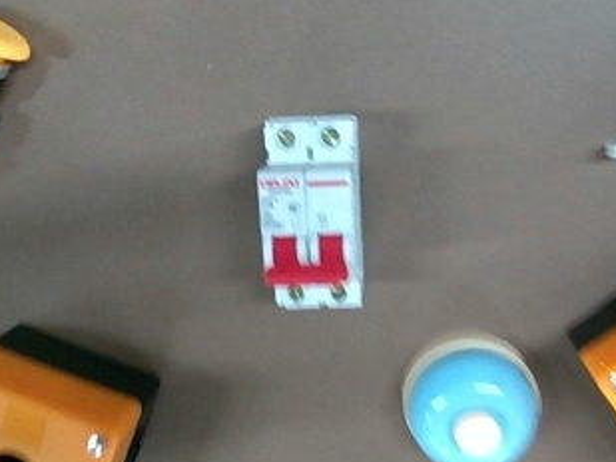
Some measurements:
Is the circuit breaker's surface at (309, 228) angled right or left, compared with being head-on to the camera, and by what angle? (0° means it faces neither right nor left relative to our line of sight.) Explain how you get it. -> Normal (right, down, forward): x=-0.11, y=0.07, z=-0.99
Result: 6 deg left
